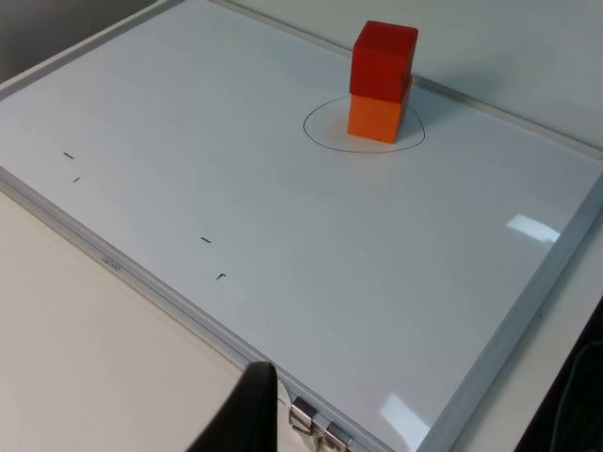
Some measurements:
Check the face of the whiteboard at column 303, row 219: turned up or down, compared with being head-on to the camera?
up
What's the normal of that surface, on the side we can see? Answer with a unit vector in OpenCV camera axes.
[-0.03, -0.67, -0.74]
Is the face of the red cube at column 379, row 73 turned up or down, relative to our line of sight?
down
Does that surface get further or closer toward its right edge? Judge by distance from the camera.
closer
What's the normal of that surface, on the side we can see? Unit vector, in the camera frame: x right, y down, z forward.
[-0.33, 0.68, -0.65]
